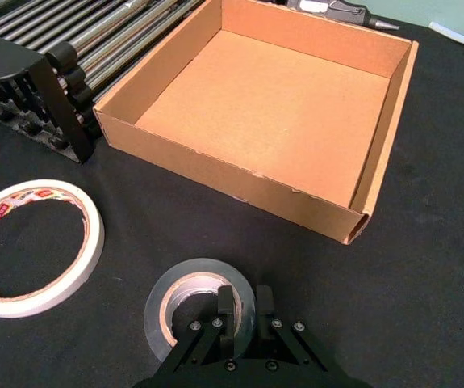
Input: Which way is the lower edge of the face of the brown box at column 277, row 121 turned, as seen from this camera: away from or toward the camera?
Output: toward the camera
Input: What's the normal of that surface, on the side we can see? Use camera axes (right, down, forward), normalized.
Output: x=0.01, y=-0.56, z=-0.83
